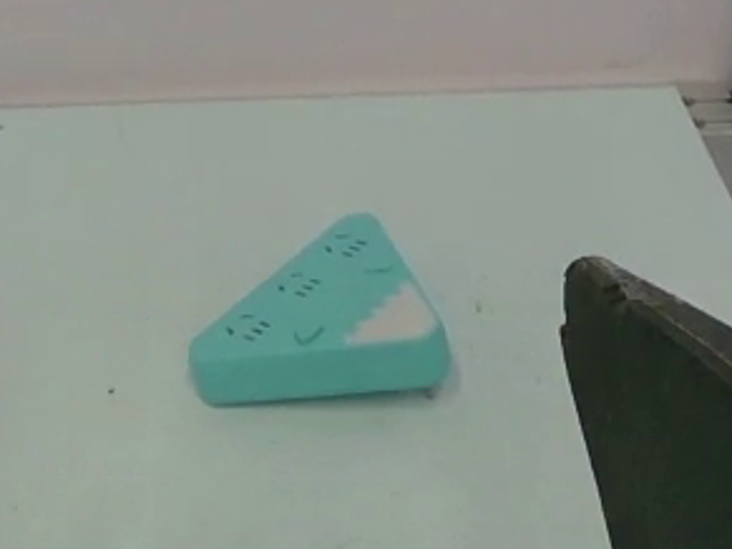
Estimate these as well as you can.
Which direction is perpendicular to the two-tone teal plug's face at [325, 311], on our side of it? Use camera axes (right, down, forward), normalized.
x=-0.16, y=-0.81, z=-0.56
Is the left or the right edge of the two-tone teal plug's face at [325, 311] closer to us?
Right.
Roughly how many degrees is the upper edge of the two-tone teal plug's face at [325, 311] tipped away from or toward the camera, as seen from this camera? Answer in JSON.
{"direction": "away", "degrees": 53}
